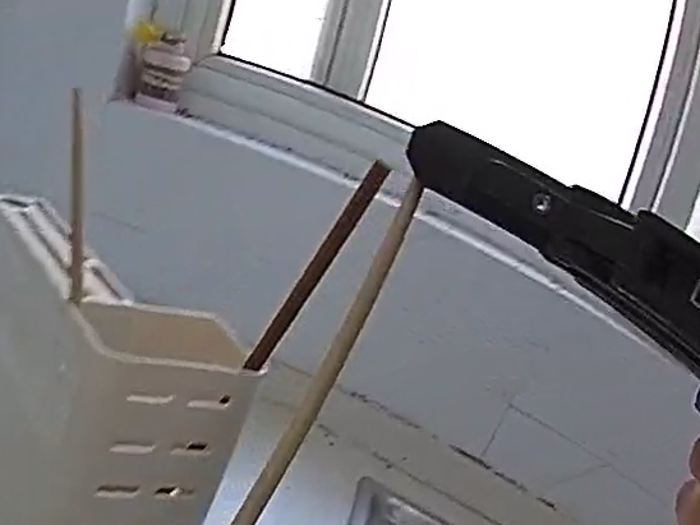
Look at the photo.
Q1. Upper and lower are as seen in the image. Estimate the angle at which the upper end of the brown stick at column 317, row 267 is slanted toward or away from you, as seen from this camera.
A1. Toward by 6 deg.

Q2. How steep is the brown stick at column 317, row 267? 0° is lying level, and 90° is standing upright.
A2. 76 deg.

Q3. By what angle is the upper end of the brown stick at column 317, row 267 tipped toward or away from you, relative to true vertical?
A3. Away by 7 deg.

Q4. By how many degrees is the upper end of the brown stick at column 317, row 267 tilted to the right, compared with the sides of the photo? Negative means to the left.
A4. 33

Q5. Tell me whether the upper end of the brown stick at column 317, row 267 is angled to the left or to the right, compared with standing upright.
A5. Right.

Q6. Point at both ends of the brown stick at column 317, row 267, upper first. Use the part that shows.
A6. column 384, row 162 and column 247, row 371

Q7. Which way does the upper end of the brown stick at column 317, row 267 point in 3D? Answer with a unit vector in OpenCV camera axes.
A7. [0.57, -0.82, -0.07]

